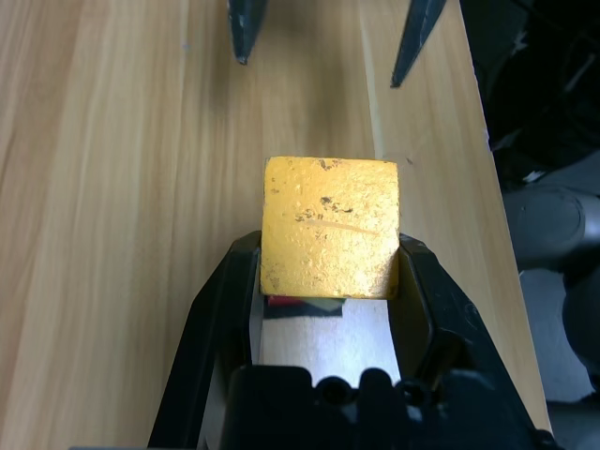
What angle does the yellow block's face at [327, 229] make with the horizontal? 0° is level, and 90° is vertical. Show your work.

Normal (right, down, forward): [0.02, -0.17, -0.99]
Up: [0.08, -0.32, -0.95]
Result: 9°

